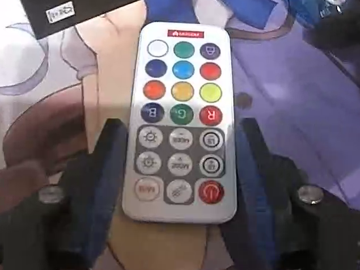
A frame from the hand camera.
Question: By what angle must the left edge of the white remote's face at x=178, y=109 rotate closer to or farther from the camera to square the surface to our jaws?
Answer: Turn it 3 degrees farther from the camera.

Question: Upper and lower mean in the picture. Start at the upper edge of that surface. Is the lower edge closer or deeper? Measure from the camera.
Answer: Closer.

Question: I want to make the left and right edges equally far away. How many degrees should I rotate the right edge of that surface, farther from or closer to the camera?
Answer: Turn it 3 degrees closer to the camera.

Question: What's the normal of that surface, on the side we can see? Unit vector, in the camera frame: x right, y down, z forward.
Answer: [0.06, -0.32, -0.95]

